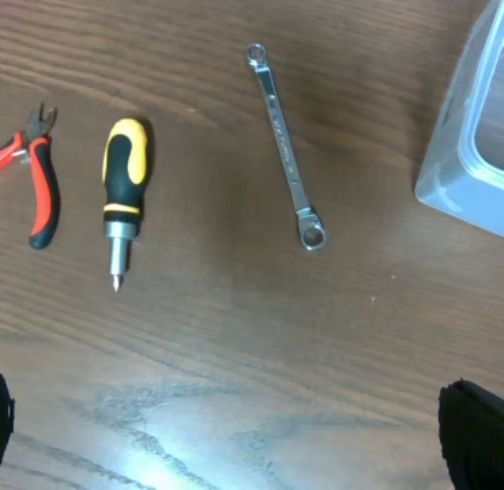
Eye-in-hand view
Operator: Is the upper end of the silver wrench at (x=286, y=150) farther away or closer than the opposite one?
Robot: Farther away
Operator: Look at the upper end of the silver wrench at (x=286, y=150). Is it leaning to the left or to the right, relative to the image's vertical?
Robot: To the left
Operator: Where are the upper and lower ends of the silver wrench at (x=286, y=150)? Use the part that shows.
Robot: (x=255, y=43) and (x=314, y=250)
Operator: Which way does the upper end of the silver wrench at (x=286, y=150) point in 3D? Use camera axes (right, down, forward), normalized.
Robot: [-0.25, -0.96, 0.13]
